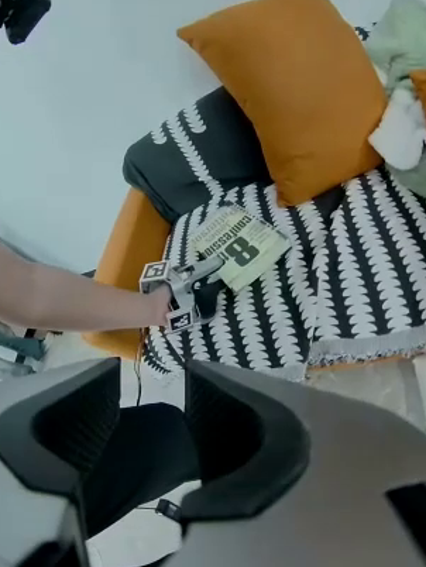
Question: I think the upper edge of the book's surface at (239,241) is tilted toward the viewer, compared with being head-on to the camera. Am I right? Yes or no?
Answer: no

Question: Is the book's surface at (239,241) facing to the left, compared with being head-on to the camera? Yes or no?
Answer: yes

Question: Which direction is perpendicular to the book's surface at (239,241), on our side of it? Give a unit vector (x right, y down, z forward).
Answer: (-0.45, -0.46, -0.76)

